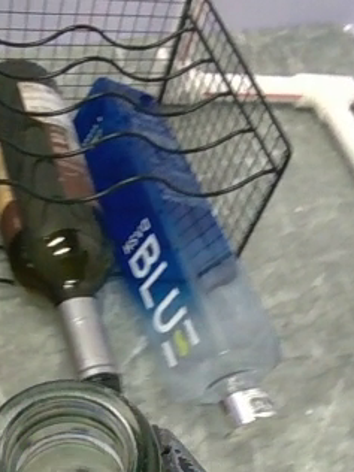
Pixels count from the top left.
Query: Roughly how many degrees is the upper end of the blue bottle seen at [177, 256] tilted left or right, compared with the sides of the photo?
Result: 24° left
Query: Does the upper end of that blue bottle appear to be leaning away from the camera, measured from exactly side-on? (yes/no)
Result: yes
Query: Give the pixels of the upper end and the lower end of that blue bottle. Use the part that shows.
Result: [100, 79] and [250, 423]
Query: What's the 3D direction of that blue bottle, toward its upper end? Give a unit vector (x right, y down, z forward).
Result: [-0.34, -0.75, 0.56]
